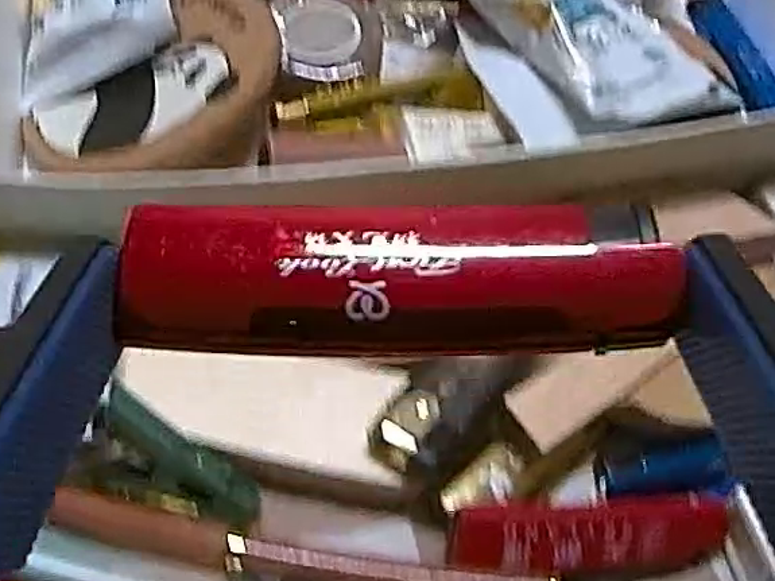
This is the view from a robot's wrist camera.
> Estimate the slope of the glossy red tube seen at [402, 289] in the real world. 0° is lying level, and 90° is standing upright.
6°
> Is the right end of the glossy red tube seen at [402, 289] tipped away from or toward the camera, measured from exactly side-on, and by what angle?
1° away
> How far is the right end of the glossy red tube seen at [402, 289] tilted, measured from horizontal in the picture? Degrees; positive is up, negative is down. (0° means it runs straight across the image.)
-2
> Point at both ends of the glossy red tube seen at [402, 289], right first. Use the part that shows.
[688, 287] and [117, 270]
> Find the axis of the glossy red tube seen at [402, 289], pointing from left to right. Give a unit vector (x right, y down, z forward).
[1.00, 0.04, -0.01]
